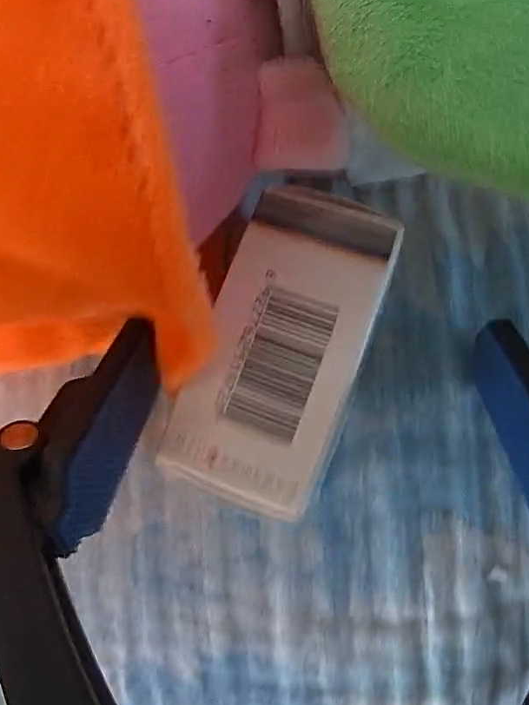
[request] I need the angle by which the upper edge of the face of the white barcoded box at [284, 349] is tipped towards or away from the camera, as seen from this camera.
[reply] Away from the camera by 4 deg
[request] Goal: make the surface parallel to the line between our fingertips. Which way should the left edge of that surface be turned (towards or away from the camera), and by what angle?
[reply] Turn it towards the camera by 2 deg
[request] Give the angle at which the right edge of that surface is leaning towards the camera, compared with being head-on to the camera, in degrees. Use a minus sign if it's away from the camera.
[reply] 5
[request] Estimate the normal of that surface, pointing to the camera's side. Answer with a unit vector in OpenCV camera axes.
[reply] (-0.13, -0.06, -0.99)
